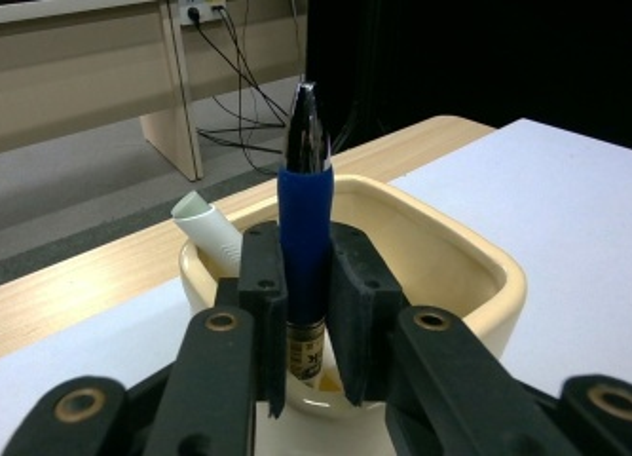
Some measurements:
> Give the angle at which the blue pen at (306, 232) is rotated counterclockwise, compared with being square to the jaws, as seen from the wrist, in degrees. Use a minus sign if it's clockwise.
2
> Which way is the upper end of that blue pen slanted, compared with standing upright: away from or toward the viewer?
away
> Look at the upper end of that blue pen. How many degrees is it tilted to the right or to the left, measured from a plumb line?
1 degree left
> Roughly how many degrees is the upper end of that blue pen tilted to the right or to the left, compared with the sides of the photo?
1 degree left
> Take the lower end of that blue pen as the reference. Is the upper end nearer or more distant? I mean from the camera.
nearer
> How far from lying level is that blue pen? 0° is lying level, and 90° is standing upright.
72 degrees
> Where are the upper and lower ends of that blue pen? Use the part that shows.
(304, 82) and (307, 382)
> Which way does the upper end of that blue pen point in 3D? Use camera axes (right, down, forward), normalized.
(0.00, -0.95, -0.33)
